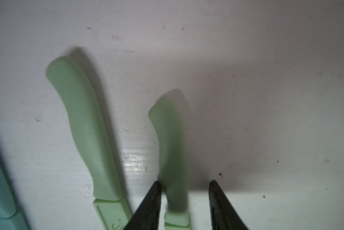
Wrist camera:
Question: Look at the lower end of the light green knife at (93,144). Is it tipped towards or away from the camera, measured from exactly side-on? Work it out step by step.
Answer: Ends: lower (121,229); upper (64,56)
Axis, upper to lower (right, down, forward): x=0.17, y=0.95, z=0.25
Result: Away from the camera

